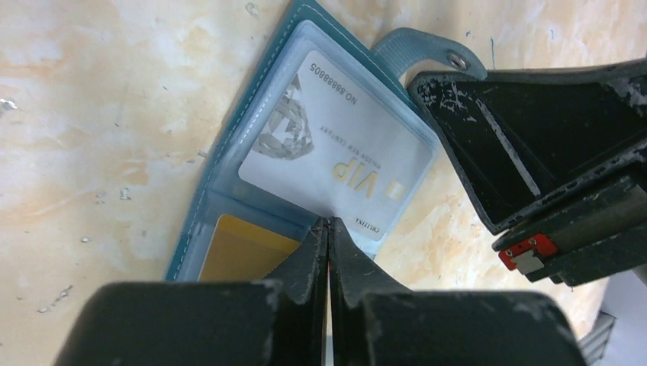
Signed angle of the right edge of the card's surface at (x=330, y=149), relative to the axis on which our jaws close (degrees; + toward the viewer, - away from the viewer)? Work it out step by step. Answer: Normal (right, down, forward): (0.46, 0.30, -0.84)
Line between the fingertips: (1.00, 0.00, -0.02)
Result: -28
